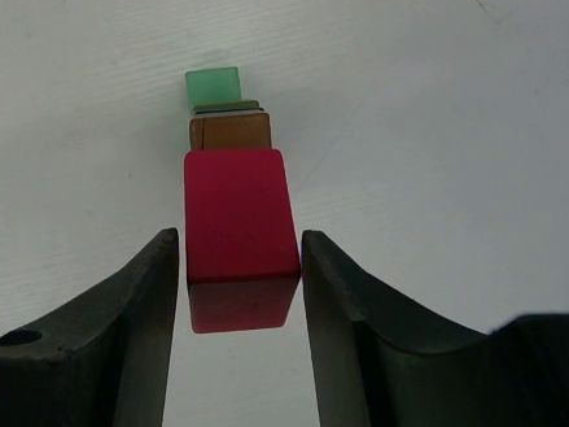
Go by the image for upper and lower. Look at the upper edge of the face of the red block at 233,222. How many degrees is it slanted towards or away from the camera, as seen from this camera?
27° away.
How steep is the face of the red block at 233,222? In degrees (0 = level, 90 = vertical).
43°.
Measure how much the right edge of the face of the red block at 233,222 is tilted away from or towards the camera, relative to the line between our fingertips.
2° away.
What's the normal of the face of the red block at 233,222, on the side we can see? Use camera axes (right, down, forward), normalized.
[0.09, -0.47, -0.88]
